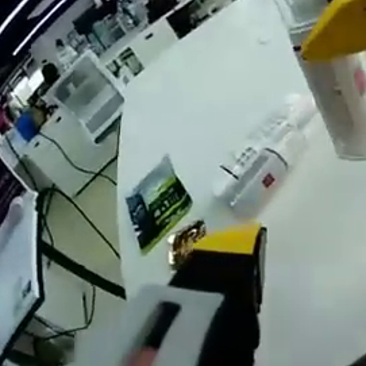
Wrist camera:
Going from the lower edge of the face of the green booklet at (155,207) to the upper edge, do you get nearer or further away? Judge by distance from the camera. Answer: Further away
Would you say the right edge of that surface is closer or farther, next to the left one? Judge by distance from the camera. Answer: Closer
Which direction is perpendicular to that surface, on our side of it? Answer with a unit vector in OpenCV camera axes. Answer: [-0.64, -0.54, -0.55]
